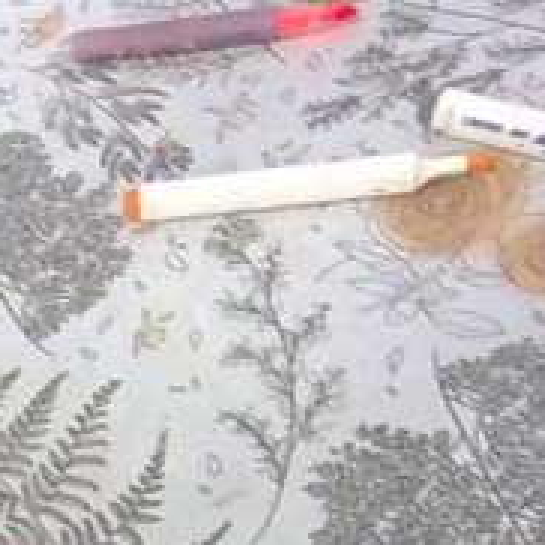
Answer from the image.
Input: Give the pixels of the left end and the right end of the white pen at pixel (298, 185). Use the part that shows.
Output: (124, 205) and (492, 162)
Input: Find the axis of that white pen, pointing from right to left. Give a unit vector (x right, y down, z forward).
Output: x=-0.97, y=0.01, z=0.23
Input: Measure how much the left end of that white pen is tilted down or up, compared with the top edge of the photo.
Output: Down by 7°
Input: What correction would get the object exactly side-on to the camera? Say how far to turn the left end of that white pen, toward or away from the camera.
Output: Turn it toward the camera by 13°
